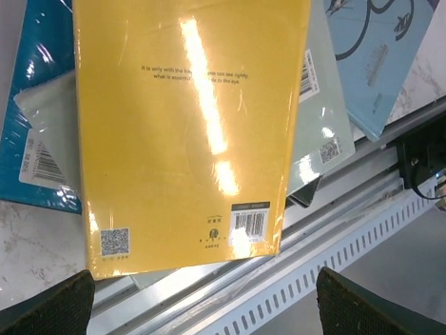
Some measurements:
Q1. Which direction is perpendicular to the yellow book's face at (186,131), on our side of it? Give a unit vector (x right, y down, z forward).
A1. (0.43, 0.18, -0.88)

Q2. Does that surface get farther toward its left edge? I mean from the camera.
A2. no

